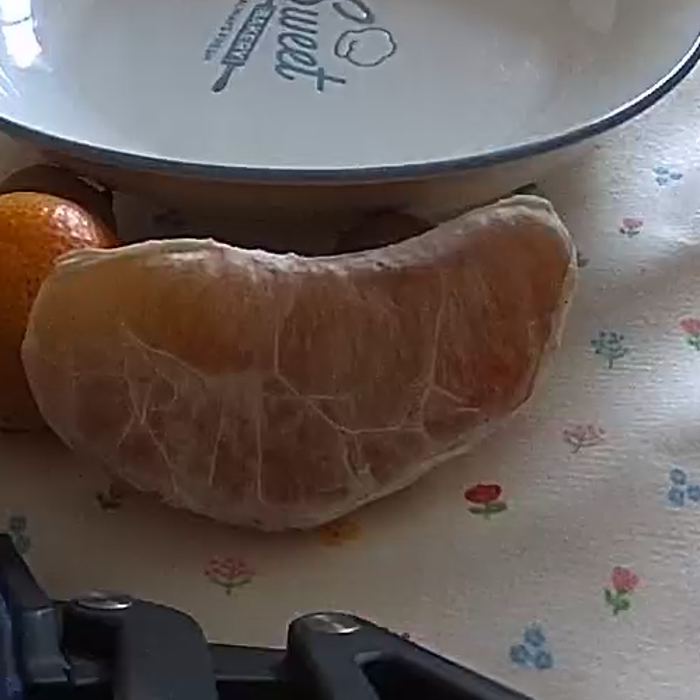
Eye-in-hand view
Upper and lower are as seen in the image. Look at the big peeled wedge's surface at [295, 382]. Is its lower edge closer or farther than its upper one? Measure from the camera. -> Farther.
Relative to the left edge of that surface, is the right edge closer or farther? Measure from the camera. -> Farther.
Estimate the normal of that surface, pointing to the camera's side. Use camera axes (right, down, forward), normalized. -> [0.32, 0.11, -0.94]
